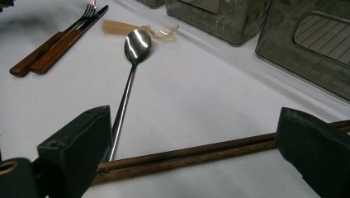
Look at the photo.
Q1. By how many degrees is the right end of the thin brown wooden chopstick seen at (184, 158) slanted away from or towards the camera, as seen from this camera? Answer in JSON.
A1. {"direction": "away", "degrees": 2}

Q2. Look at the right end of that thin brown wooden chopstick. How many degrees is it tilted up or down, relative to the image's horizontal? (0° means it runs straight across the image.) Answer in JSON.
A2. {"direction": "up", "degrees": 11}

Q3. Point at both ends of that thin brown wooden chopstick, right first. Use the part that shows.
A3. (277, 139) and (91, 175)

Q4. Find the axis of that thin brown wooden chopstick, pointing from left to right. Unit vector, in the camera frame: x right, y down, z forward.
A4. (0.98, -0.18, 0.03)

